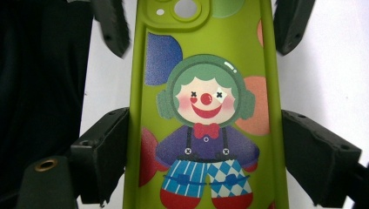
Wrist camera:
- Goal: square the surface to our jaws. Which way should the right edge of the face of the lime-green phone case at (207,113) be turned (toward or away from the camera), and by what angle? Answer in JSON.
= {"turn": "away", "degrees": 1}
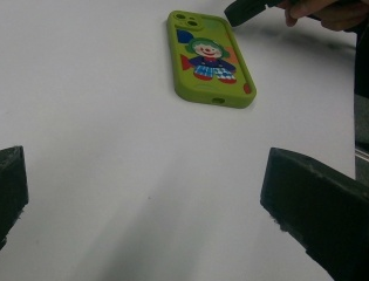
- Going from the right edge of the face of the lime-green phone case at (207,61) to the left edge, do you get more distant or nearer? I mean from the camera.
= Nearer
